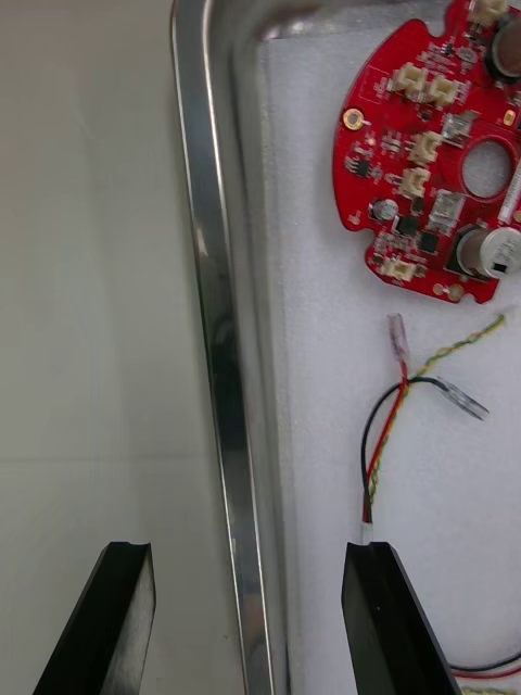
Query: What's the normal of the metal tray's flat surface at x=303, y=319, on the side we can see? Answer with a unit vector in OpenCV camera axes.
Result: [-0.03, 0.21, -0.98]
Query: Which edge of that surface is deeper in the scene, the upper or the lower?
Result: Lower.
